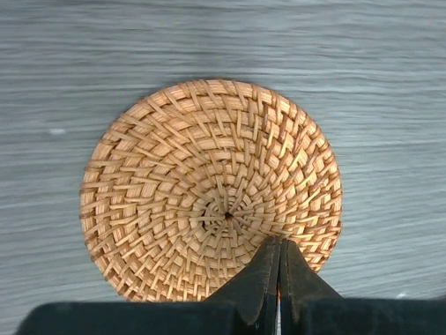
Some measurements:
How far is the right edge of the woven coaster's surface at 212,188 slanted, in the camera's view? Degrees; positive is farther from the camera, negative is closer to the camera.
1

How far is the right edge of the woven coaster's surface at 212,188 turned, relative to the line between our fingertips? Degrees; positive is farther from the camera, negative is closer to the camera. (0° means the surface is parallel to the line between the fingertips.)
12

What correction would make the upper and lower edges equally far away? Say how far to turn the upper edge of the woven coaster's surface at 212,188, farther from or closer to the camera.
Turn it 15° farther from the camera.

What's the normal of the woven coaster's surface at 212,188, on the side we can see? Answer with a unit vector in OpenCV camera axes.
x=0.05, y=0.19, z=-0.98

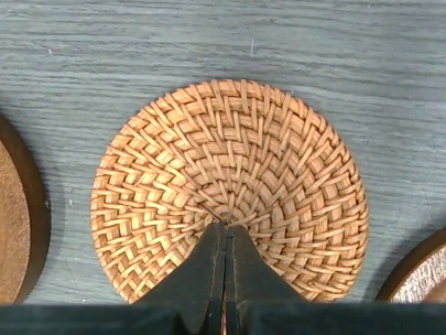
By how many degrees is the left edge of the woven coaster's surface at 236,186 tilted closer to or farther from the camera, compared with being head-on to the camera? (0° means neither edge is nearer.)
7° farther.

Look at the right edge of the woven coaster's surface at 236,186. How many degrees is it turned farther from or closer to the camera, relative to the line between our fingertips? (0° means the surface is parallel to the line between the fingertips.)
8° closer.

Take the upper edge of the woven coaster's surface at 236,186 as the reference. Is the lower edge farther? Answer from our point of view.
Yep.

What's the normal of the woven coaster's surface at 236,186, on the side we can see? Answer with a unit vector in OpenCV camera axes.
x=-0.16, y=0.16, z=-0.97

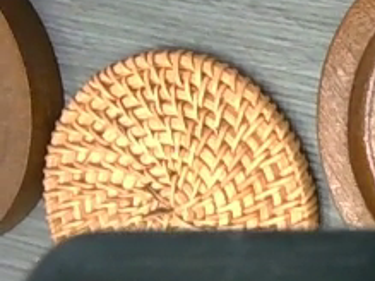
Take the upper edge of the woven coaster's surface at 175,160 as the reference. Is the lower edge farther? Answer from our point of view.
Yep.

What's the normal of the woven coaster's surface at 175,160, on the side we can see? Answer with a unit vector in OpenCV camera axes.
x=-0.64, y=0.20, z=-0.74

